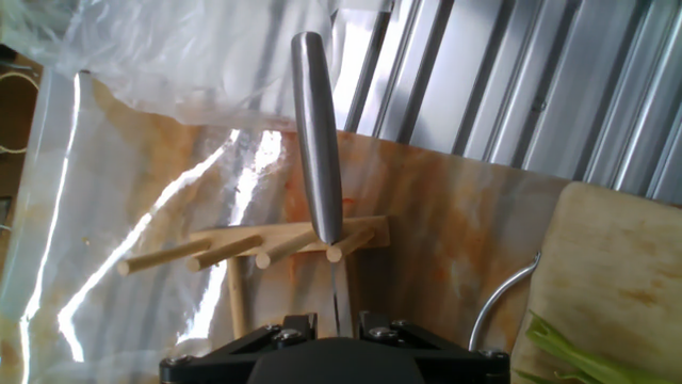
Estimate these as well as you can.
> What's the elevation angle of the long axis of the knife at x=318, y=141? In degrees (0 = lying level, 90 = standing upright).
2 deg
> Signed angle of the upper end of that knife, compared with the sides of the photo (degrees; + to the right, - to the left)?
-6
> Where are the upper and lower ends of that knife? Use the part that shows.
x=306, y=32 and x=329, y=245
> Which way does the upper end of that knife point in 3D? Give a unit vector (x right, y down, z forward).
x=-0.10, y=-0.99, z=-0.07
